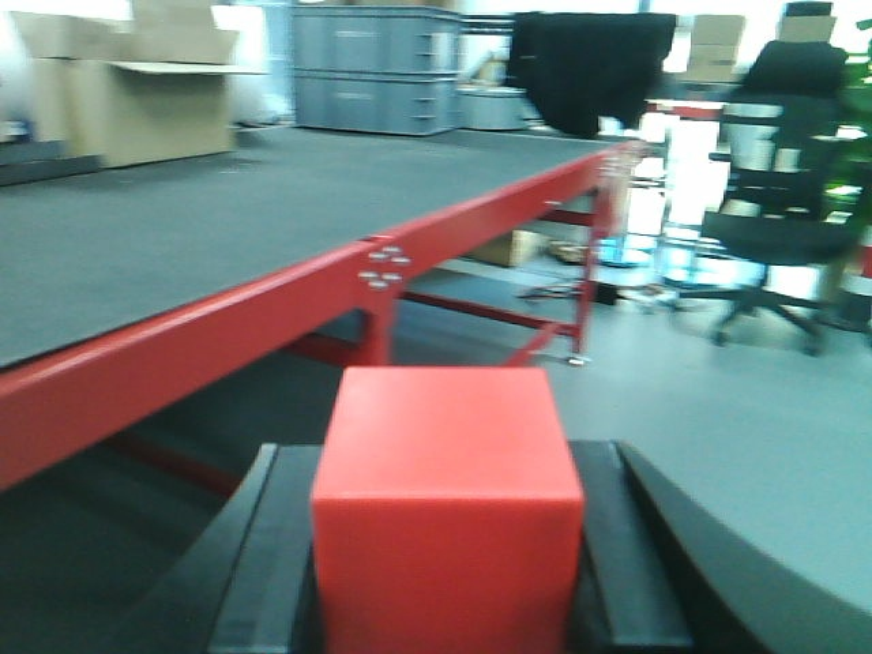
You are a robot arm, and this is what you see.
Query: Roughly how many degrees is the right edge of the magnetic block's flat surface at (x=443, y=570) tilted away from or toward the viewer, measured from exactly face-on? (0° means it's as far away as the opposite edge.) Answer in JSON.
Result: {"direction": "away", "degrees": 2}
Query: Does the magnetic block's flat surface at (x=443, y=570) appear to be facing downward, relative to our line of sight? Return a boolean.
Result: True
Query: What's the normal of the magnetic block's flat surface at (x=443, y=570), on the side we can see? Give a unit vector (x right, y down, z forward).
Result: [0.01, 0.39, -0.92]
